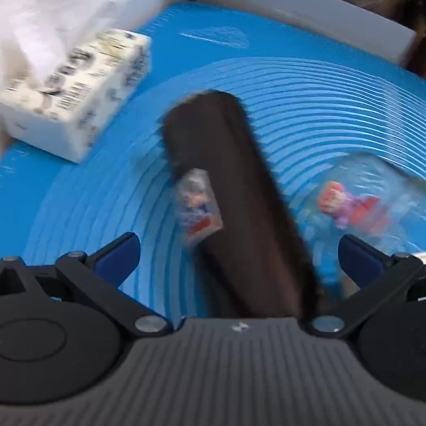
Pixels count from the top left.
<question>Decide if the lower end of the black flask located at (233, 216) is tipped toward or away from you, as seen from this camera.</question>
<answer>toward</answer>
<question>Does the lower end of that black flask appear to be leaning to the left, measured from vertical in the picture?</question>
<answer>no</answer>
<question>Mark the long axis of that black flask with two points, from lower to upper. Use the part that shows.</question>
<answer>(283, 332) and (187, 98)</answer>
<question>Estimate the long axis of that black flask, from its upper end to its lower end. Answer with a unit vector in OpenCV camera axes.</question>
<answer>(0.32, 0.86, -0.41)</answer>
